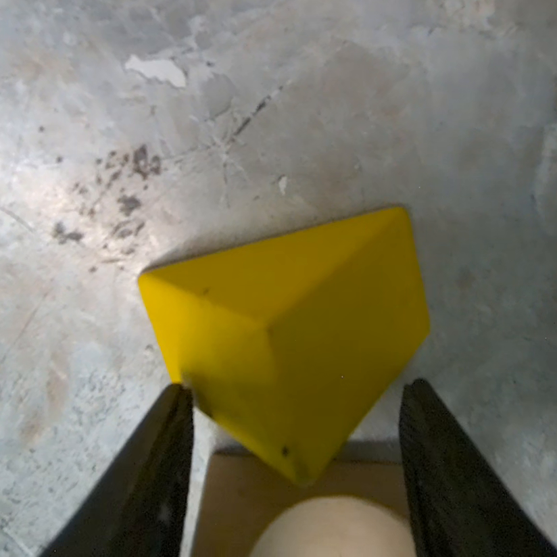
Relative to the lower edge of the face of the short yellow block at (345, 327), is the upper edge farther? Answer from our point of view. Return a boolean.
false
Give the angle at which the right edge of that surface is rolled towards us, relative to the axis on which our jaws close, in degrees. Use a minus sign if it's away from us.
-38
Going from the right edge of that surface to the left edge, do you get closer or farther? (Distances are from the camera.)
closer
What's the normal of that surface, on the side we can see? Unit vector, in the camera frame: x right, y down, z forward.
[0.61, 0.24, -0.76]
